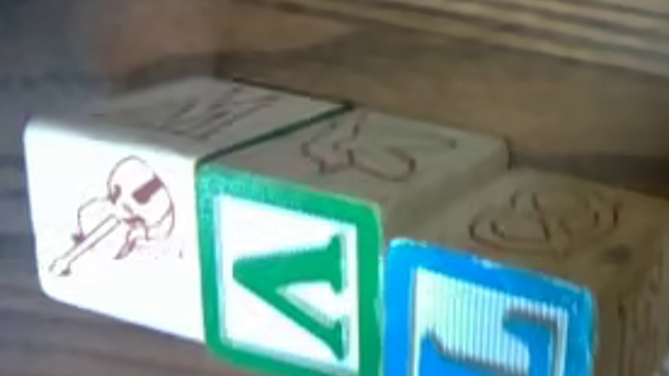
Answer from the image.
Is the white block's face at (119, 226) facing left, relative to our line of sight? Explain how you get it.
Normal (right, down, forward): [-0.66, 0.30, -0.69]
Result: yes
